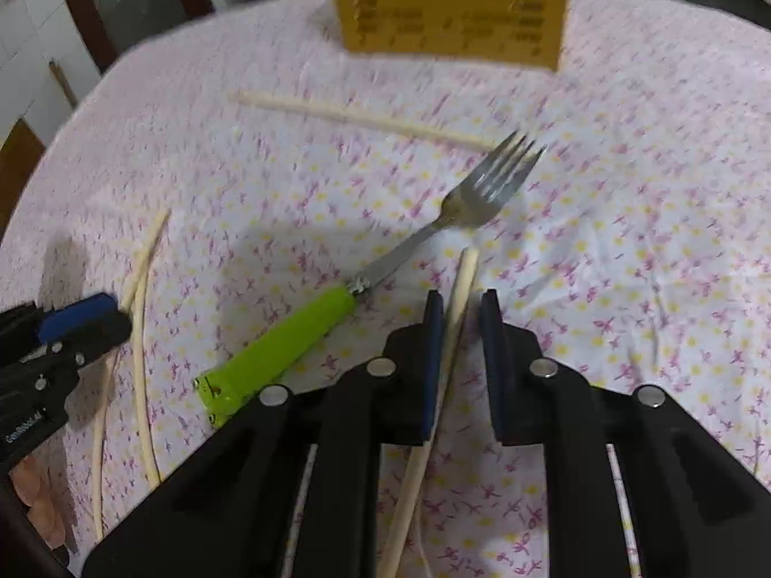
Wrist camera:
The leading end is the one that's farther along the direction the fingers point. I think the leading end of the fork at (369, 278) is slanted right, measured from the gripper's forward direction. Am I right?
yes
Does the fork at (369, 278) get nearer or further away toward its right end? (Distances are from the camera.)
further away
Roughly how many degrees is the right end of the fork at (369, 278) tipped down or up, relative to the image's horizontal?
up by 38 degrees
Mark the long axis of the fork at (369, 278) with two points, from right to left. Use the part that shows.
(540, 143) and (202, 410)
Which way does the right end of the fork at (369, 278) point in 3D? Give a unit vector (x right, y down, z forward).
[0.77, -0.63, 0.12]
